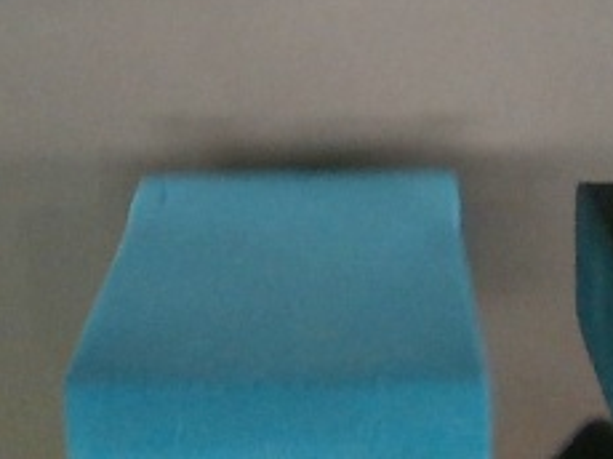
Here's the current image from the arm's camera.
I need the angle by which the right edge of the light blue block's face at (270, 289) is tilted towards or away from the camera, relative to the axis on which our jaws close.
1° towards

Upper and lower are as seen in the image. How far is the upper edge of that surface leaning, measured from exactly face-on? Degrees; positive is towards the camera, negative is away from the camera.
-58

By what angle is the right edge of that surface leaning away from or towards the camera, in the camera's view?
5° towards

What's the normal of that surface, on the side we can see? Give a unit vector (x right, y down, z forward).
[-0.04, -0.87, -0.49]

